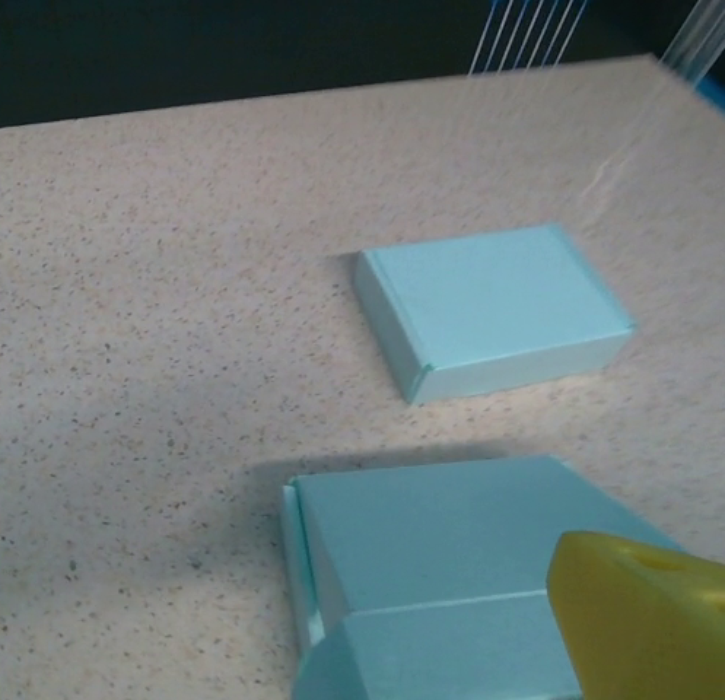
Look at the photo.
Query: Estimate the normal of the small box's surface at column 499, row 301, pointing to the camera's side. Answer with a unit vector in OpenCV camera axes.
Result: [0.20, -0.57, -0.80]
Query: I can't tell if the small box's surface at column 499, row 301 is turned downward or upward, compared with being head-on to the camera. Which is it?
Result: up
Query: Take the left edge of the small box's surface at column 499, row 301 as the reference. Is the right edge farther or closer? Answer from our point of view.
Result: farther
